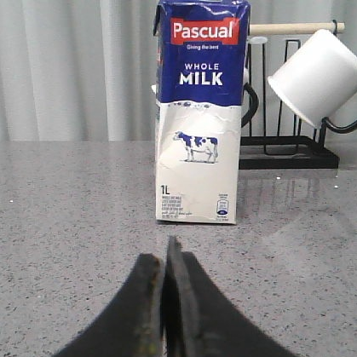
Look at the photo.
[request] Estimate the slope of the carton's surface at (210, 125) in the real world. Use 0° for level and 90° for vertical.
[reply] 88°
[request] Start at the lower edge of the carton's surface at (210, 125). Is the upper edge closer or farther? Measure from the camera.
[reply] Closer
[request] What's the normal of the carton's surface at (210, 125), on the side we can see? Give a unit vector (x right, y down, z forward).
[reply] [-0.11, 0.28, -0.95]
